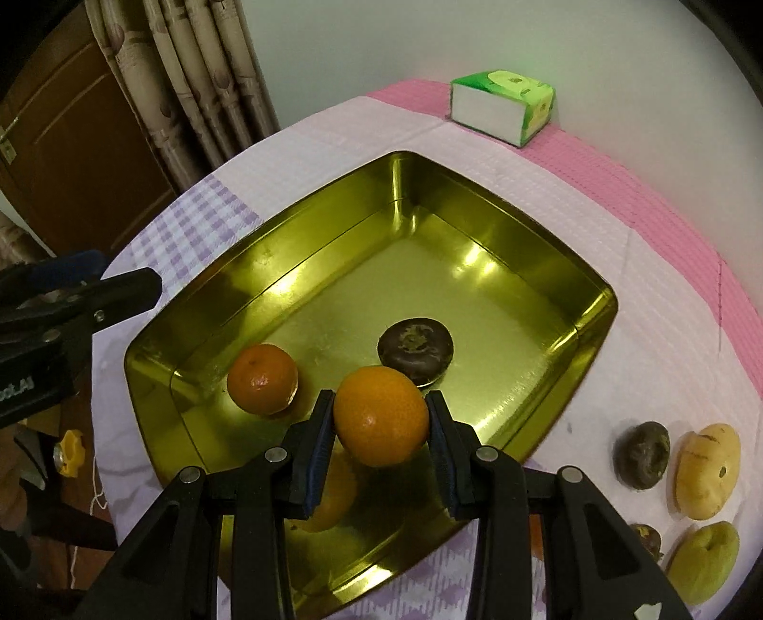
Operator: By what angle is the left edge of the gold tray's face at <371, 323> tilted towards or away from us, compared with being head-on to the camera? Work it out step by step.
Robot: Normal (right, down, forward): x=-0.07, y=-0.47, z=-0.88
Result: 6° away
